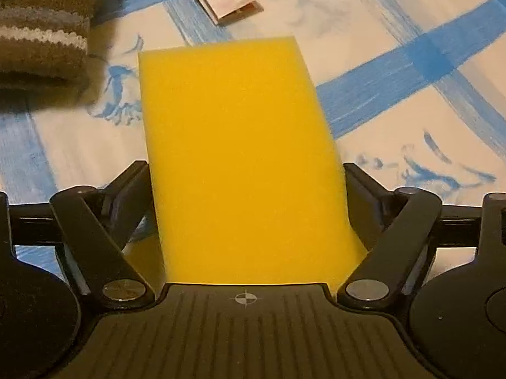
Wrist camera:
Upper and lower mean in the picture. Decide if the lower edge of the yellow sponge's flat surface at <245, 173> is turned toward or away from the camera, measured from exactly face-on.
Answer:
toward
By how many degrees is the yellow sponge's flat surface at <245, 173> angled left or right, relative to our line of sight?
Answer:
right by 2°
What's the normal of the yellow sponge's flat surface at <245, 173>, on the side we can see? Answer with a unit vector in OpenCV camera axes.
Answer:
(0.05, -0.33, -0.94)
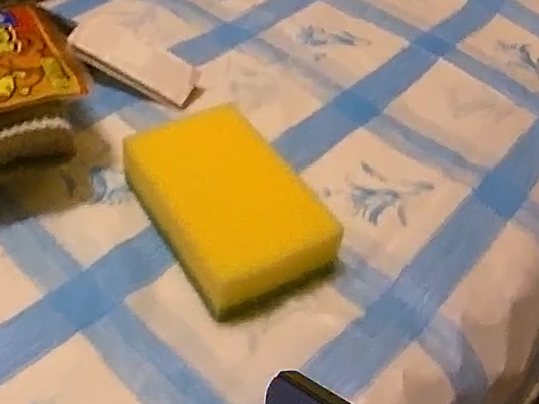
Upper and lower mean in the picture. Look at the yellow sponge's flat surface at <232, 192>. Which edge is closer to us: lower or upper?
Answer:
lower
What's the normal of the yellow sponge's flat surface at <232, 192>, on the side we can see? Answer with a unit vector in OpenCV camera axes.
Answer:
(0.06, -0.66, -0.74)
